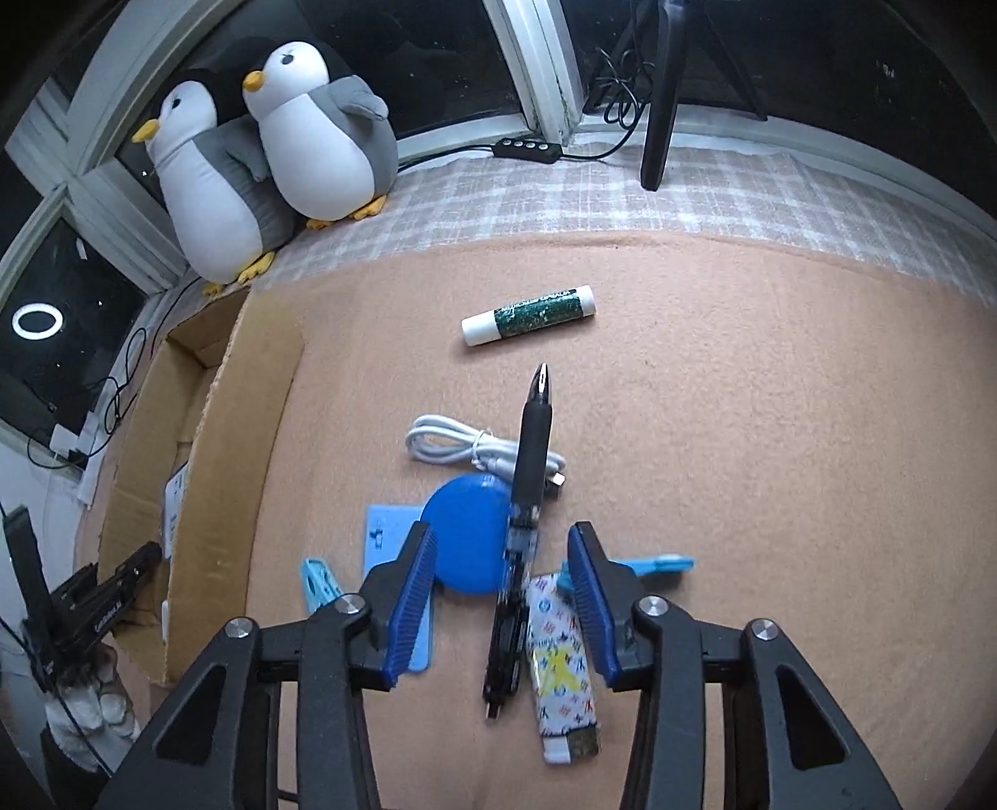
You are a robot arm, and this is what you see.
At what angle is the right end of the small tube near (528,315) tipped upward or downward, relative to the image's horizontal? Up by 16 degrees.
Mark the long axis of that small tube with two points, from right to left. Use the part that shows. (594,298) and (463,335)
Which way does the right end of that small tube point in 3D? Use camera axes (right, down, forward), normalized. x=0.95, y=-0.25, z=-0.20
